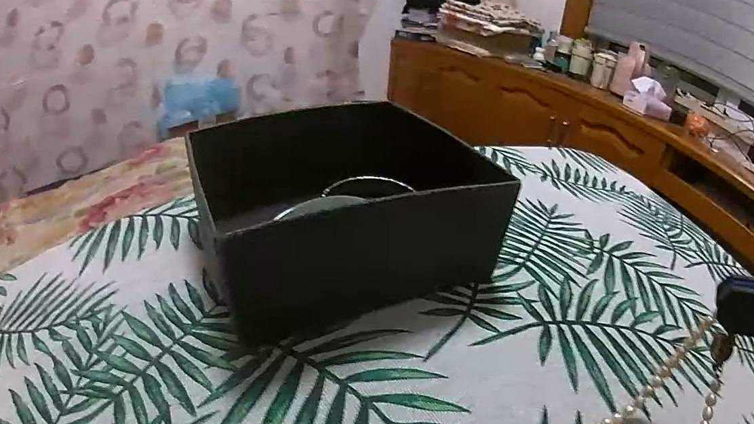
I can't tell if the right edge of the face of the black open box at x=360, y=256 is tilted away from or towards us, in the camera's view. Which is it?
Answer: away from us
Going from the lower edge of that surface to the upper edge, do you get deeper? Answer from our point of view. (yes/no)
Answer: no
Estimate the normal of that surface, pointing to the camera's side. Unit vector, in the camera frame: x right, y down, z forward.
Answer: [0.44, 0.48, -0.75]
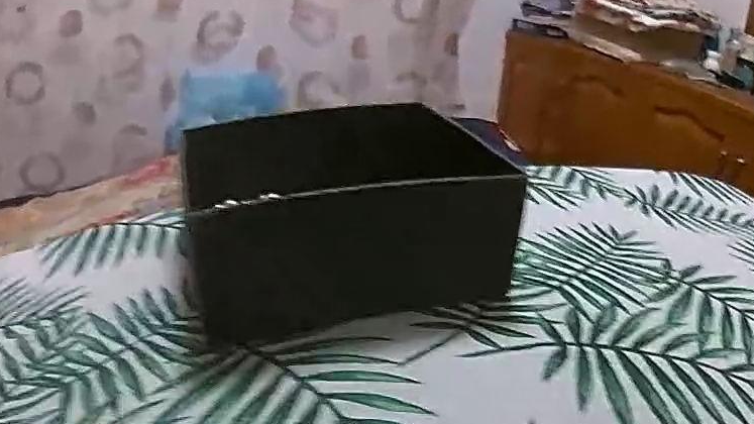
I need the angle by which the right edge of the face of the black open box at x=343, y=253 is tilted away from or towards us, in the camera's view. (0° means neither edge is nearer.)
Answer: 16 degrees away from us
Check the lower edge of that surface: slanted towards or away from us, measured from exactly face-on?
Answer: away from us
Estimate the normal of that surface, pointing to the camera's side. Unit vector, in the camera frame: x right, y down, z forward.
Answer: [0.29, 0.40, -0.87]
